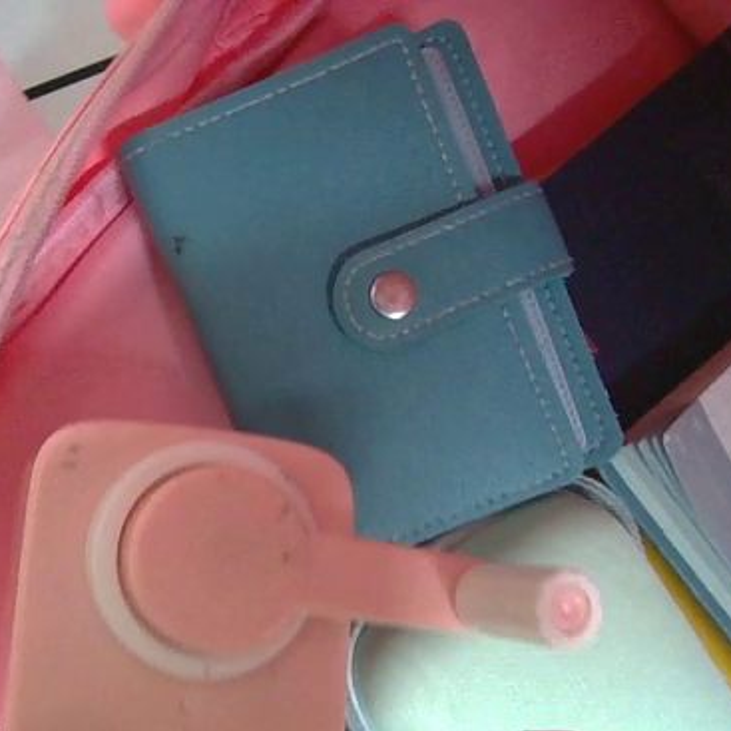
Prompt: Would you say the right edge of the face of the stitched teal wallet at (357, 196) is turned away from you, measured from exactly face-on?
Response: Yes

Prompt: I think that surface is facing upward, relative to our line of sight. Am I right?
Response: Yes

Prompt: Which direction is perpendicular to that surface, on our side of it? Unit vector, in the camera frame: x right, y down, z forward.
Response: (0.19, -0.13, -0.97)

